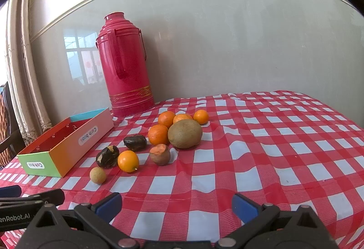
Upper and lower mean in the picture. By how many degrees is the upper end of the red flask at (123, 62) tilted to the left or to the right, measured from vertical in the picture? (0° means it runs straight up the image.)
Left by 12 deg.
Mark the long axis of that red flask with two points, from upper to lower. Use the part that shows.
(114, 12) and (135, 114)
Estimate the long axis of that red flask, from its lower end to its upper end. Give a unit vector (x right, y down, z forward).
x=-0.13, y=-0.91, z=-0.39
